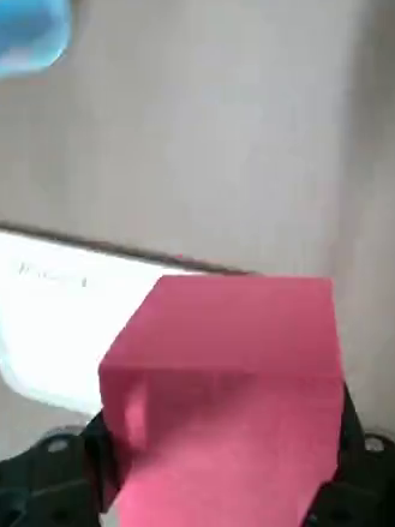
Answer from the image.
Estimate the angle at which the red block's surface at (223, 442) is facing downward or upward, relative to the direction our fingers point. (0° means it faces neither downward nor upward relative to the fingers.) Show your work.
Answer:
Normal (right, down, forward): x=-0.17, y=0.36, z=-0.92
Fingers: x=0.15, y=-0.16, z=0.97
Result: 12 degrees down
